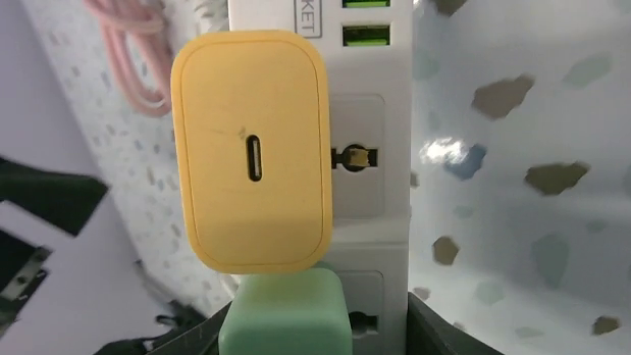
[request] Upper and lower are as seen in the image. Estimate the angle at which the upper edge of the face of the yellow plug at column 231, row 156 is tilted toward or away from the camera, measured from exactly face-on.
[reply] Toward by 1°.
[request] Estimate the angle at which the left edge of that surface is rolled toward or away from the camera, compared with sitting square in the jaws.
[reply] Toward by 6°.
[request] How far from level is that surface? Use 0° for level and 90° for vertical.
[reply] 57°.
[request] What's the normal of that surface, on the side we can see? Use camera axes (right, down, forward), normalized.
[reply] [0.05, 0.06, -1.00]
